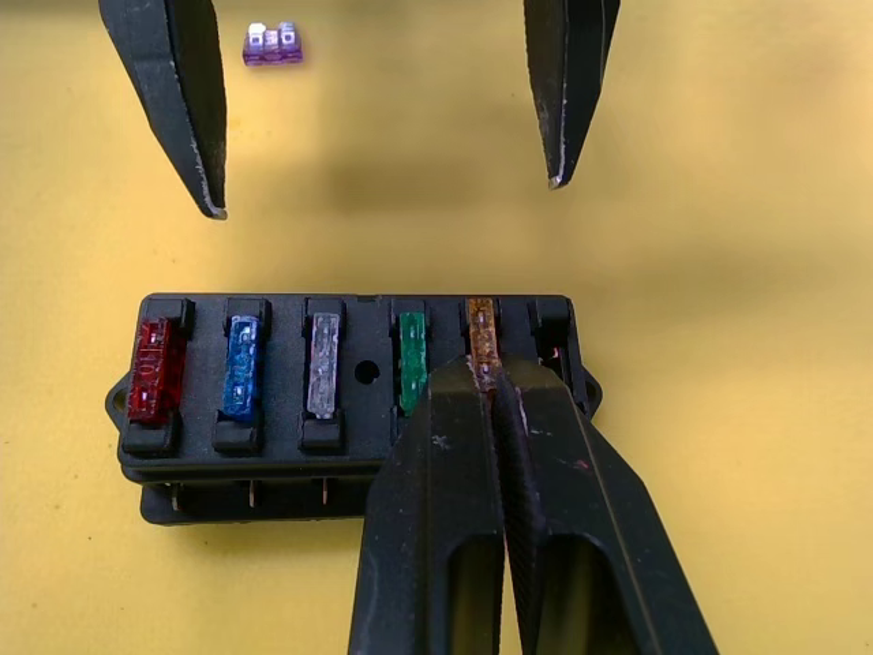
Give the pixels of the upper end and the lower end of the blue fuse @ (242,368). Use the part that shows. (247,316) and (237,422)
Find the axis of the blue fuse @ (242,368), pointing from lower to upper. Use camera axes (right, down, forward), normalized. (-0.07, -0.90, 0.43)
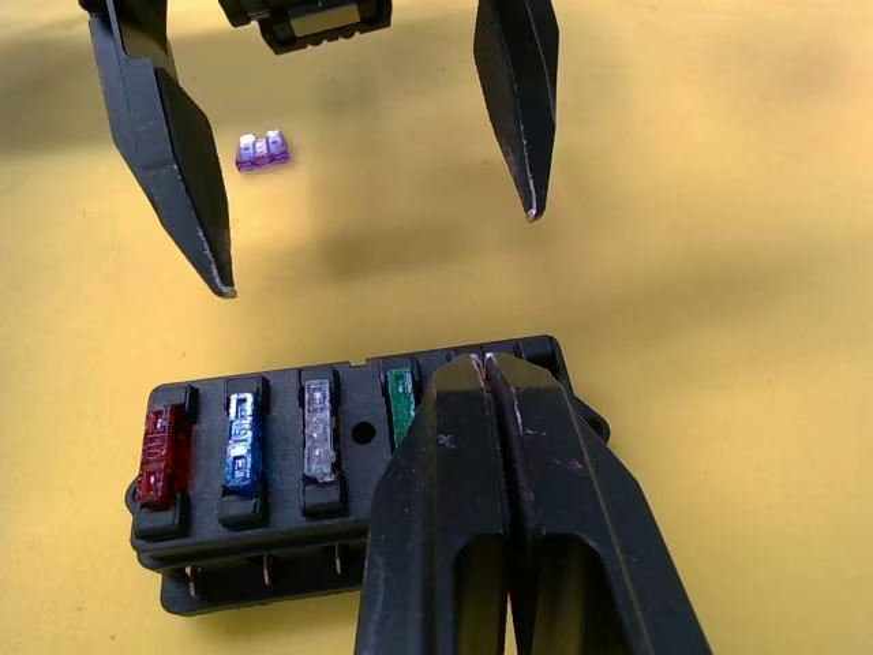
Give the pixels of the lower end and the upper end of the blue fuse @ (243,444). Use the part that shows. (243,496) and (244,393)
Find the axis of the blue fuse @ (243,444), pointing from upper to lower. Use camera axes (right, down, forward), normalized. (0.21, 0.77, -0.60)
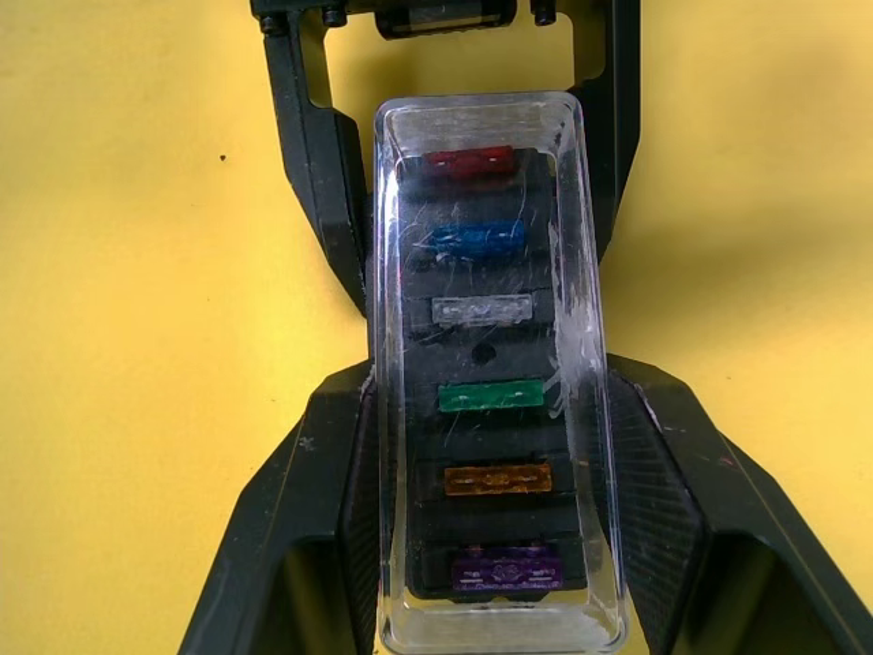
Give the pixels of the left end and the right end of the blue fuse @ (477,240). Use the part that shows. (430,242) and (524,238)
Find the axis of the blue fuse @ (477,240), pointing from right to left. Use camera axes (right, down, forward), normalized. (-1.00, 0.04, 0.02)
